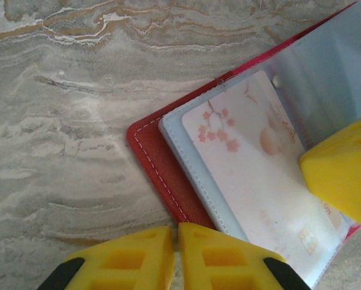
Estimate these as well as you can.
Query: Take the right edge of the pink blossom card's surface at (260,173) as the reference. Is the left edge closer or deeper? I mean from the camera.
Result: Closer.
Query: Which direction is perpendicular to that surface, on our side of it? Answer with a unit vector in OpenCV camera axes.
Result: [0.42, -0.17, -0.89]
